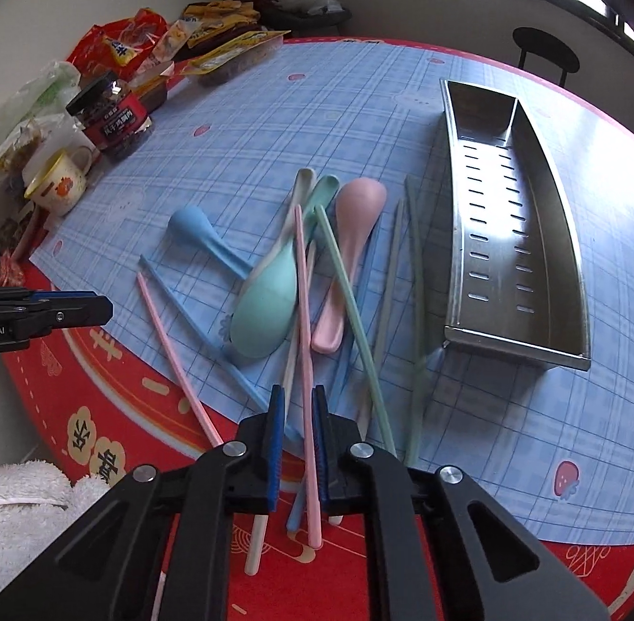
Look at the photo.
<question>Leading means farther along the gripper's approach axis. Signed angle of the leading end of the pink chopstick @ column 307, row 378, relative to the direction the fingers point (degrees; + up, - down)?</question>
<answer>58</answer>
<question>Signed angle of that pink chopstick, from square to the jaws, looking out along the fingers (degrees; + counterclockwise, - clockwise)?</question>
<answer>3</answer>
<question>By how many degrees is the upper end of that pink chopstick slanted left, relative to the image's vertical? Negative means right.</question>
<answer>2</answer>
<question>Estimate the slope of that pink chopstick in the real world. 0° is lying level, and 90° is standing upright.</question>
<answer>3 deg</answer>
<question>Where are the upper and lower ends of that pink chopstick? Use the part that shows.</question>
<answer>column 298, row 204 and column 313, row 549</answer>
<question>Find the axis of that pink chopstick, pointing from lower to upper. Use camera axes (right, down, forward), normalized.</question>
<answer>[-0.06, -0.95, 0.31]</answer>
